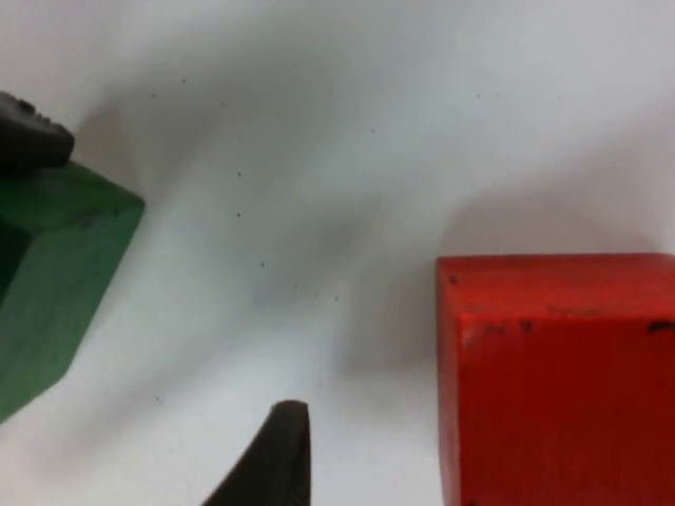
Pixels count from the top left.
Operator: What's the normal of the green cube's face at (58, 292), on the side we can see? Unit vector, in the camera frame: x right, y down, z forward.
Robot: x=0.89, y=0.46, z=0.00
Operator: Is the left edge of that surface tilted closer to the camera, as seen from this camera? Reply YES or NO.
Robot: YES
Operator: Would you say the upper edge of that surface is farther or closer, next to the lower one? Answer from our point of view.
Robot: closer
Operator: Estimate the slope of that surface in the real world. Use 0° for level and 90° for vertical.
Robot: 90°
